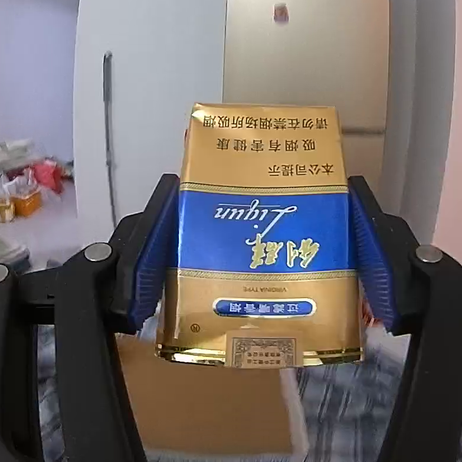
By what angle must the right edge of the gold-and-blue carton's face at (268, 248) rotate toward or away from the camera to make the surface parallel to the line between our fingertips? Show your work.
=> Normal (right, down, forward): [-0.06, -0.31, -0.95]
Line between the fingertips: [1.00, 0.02, -0.07]
Result: 0°
